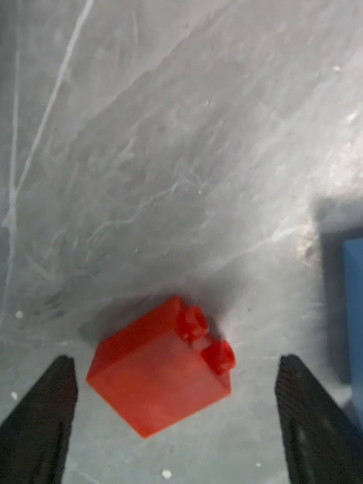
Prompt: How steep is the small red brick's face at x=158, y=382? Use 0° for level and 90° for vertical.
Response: 1°

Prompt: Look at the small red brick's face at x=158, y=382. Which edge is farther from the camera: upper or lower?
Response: The lower edge

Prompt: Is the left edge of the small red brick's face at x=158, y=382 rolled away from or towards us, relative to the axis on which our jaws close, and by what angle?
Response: Away from us by 4°

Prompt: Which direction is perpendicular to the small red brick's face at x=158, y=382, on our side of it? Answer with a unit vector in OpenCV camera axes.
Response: (-0.06, 0.49, -0.87)

